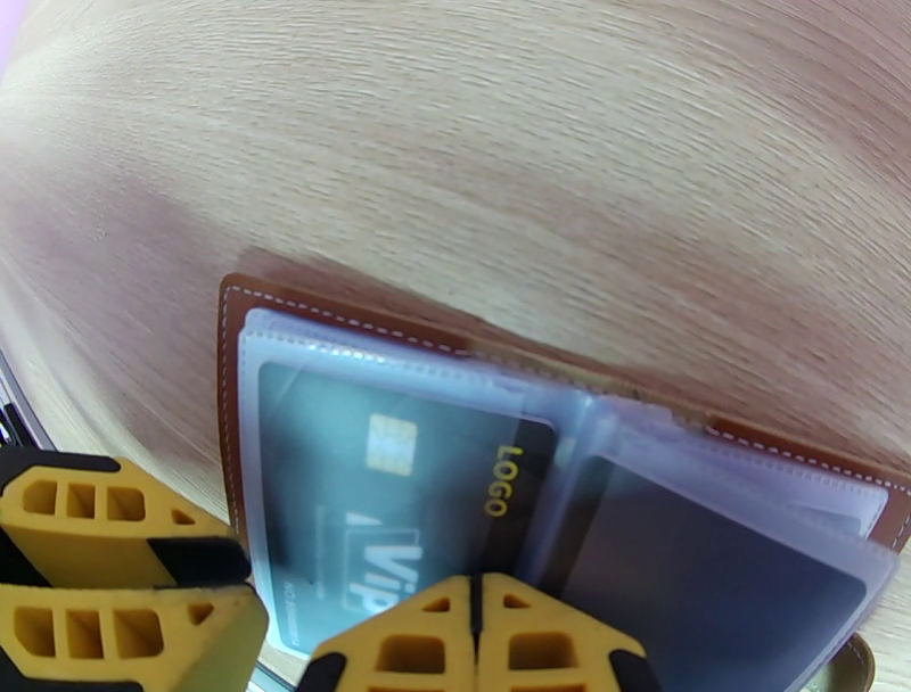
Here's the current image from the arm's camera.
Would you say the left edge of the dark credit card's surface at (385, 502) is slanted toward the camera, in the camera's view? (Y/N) N
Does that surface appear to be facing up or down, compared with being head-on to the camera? Down
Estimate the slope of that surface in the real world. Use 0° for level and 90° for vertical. 8 degrees
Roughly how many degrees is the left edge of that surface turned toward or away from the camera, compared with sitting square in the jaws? 11 degrees away from the camera
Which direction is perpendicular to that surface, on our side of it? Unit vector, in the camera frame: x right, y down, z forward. (-0.23, 0.26, -0.94)
